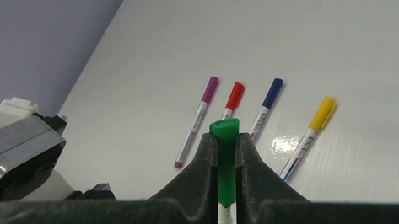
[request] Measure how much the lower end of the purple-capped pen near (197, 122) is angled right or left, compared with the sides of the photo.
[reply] 23° left
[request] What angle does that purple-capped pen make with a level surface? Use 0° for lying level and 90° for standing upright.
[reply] 1°
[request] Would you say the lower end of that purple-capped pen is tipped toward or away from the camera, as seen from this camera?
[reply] toward the camera
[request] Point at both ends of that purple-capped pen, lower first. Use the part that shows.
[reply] (177, 168) and (215, 77)
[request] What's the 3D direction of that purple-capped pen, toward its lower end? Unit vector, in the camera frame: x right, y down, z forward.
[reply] (-0.37, 0.90, -0.23)
